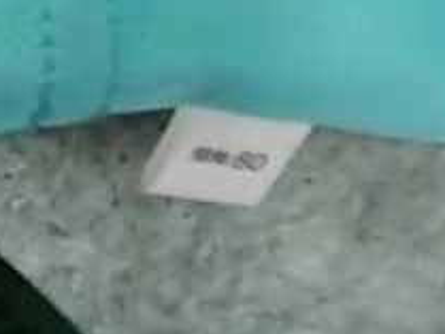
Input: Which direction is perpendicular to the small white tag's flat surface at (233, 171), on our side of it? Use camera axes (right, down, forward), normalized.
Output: [0.36, 0.66, -0.67]
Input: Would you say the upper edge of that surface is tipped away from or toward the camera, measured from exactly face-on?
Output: toward
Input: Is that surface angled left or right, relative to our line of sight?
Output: right
